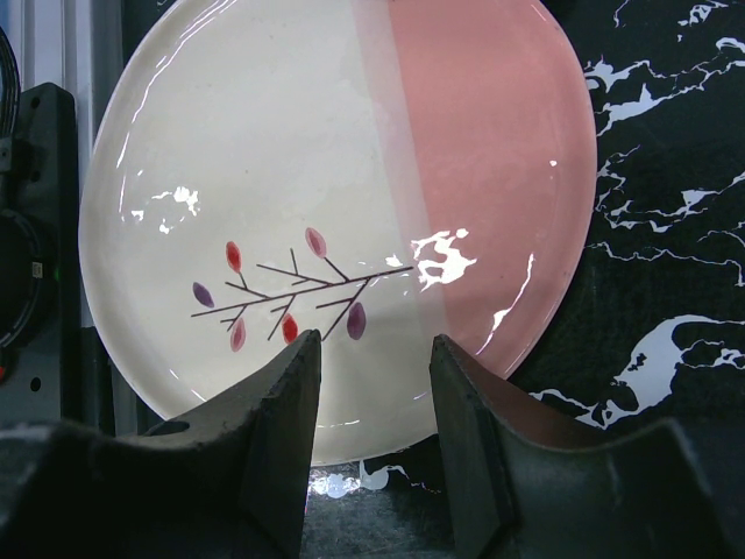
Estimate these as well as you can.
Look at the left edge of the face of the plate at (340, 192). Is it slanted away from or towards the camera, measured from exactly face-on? away from the camera
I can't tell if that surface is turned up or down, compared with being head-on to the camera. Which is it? up
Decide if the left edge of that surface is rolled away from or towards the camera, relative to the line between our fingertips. away from the camera
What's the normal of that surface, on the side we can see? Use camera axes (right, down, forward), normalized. (-0.30, -0.14, -0.94)
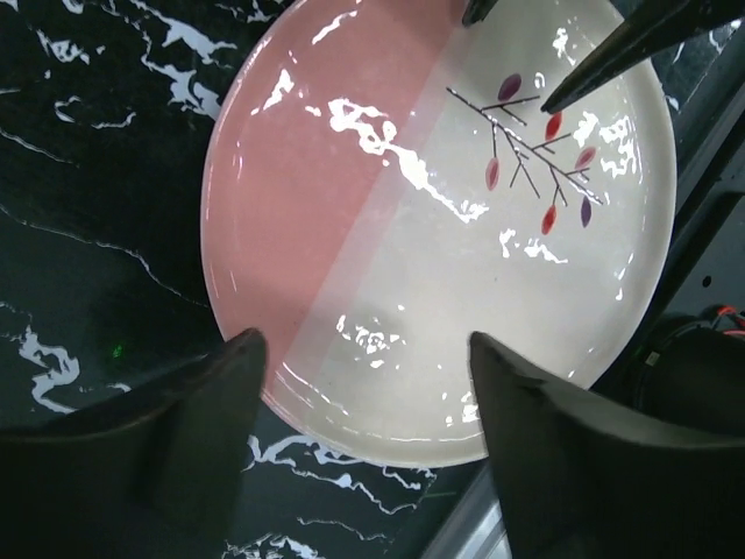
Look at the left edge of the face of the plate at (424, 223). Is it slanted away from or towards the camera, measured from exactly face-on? towards the camera
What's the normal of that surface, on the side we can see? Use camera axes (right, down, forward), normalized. (0.30, 0.23, -0.93)
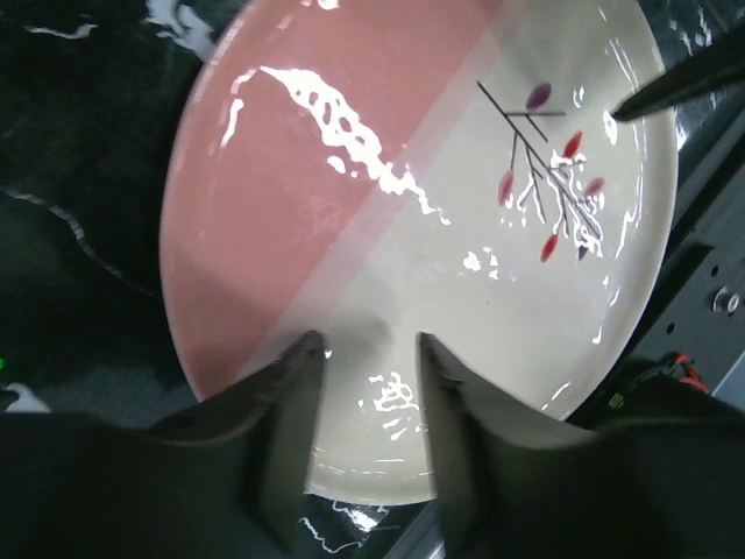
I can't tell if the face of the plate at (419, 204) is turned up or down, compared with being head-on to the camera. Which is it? down
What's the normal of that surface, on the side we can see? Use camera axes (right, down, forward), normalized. (0.42, 0.28, -0.86)
